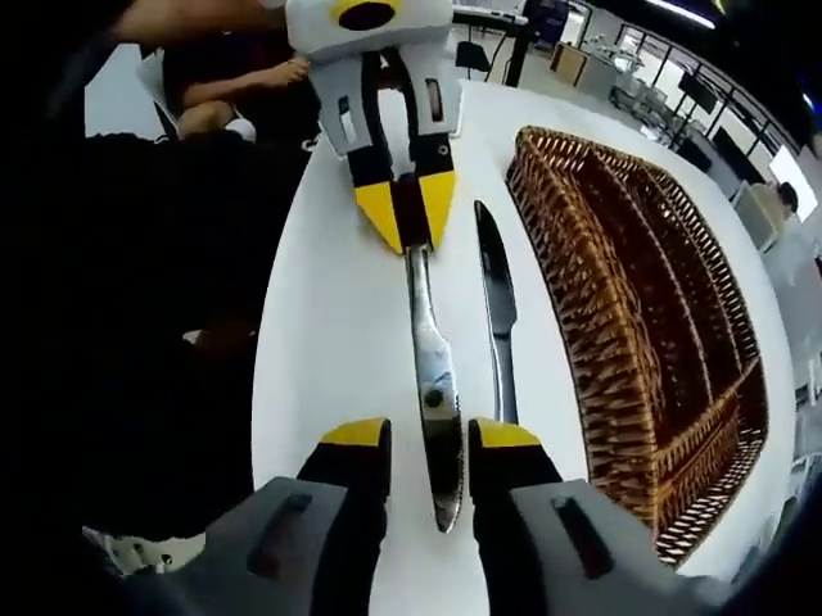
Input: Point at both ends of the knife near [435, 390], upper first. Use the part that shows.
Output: [413, 246] and [457, 530]
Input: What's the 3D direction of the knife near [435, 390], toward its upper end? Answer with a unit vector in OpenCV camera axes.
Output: (-0.11, -0.89, 0.44)
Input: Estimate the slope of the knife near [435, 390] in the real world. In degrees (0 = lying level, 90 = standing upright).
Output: 1 degree.
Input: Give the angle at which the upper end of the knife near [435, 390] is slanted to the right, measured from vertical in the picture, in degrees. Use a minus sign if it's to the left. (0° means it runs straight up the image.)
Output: -9
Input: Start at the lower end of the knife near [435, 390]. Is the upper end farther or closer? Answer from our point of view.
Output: Farther.
